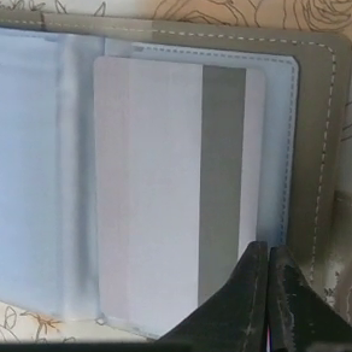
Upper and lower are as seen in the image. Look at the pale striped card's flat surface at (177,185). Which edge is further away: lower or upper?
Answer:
lower
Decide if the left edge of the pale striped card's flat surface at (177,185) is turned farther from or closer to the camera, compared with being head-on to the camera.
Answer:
farther
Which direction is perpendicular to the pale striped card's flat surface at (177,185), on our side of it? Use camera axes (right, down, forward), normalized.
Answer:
x=-0.51, y=0.22, z=-0.83
